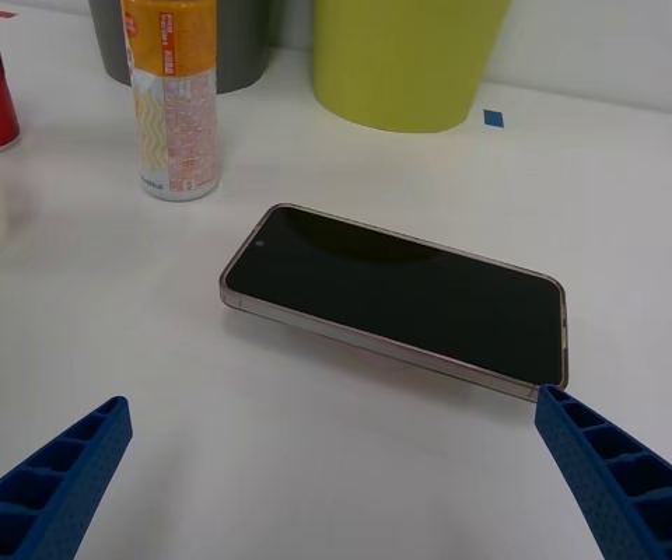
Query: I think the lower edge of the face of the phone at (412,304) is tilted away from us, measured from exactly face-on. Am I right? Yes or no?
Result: no
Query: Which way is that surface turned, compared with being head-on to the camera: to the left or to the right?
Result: right
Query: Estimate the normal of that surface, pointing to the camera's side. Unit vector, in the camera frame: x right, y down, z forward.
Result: (0.12, -0.74, -0.67)
